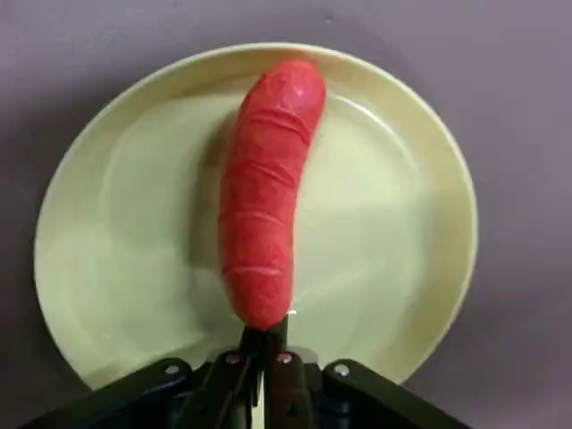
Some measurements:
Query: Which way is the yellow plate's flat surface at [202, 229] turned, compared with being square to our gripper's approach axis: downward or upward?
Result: Downward
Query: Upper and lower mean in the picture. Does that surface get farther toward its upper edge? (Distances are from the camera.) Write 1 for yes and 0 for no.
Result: 0
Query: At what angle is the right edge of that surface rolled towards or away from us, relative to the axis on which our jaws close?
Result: Away from us by 11°
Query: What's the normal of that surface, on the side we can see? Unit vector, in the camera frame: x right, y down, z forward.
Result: (0.18, 0.31, -0.94)
